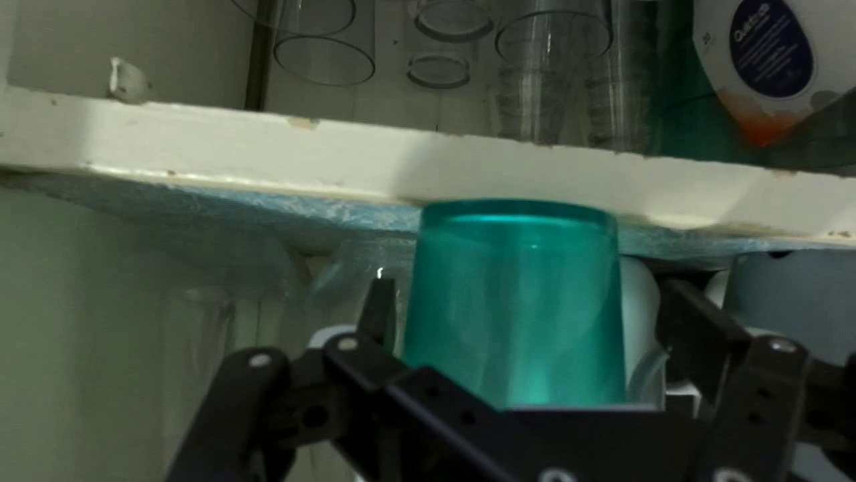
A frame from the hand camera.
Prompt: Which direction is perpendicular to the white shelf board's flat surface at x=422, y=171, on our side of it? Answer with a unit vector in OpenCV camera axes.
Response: x=0.12, y=-0.03, z=-0.99

